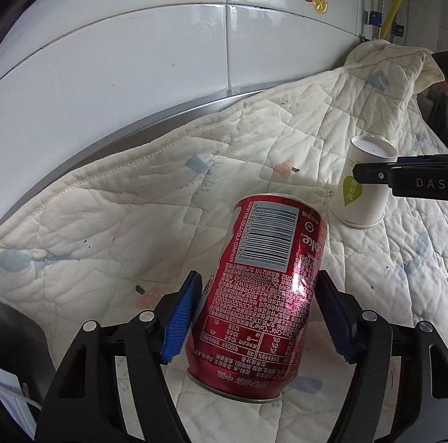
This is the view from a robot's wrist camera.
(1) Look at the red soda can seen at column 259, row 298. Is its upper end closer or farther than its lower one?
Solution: farther
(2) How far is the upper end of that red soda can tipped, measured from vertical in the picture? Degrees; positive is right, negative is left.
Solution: 15
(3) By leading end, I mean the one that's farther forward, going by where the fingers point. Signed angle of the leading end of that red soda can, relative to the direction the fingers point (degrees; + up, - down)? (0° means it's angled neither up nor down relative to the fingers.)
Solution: 44
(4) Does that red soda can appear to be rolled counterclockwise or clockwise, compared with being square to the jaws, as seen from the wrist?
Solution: clockwise
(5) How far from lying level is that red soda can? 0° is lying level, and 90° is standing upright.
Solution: 10°
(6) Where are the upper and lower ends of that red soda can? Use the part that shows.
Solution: column 285, row 195 and column 230, row 398
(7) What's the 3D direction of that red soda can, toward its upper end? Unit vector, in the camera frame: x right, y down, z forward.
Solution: x=0.33, y=-0.84, z=0.44
